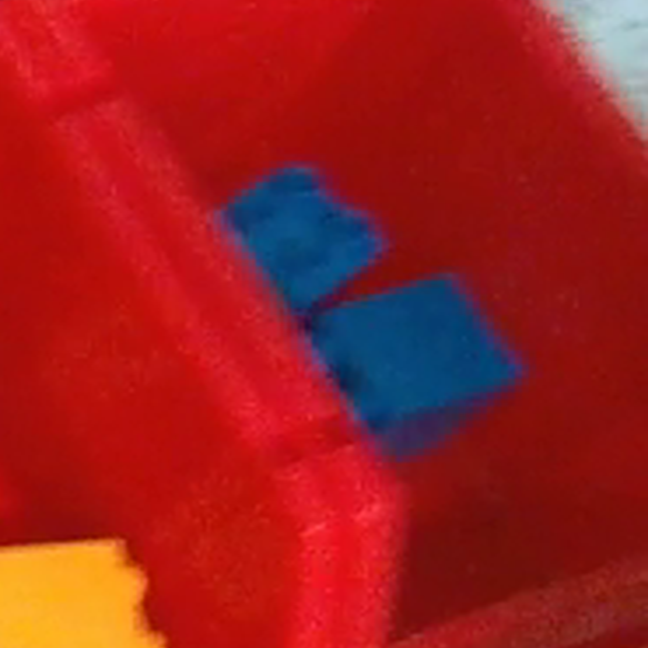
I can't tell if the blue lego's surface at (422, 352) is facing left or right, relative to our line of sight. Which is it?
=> Right.
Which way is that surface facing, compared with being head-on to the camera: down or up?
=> Up.
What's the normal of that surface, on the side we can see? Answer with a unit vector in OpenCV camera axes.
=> (0.49, -0.53, -0.69)
